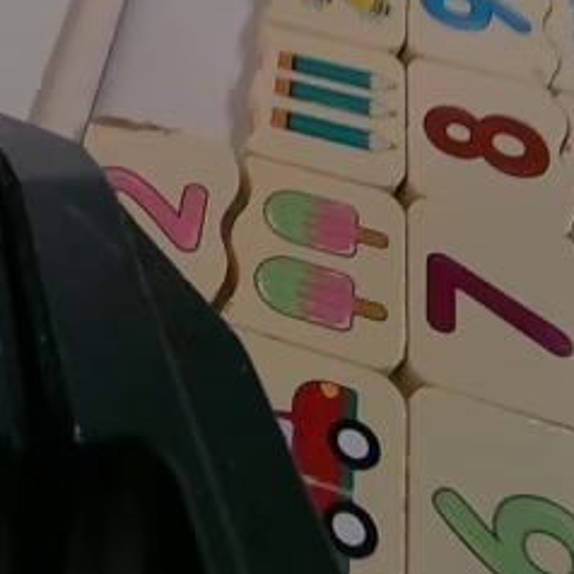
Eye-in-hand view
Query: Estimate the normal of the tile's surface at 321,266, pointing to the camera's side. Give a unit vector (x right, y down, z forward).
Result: (0.28, -0.52, -0.81)
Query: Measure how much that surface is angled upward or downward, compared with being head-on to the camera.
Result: 35° upward
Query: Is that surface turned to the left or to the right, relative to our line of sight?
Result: to the right
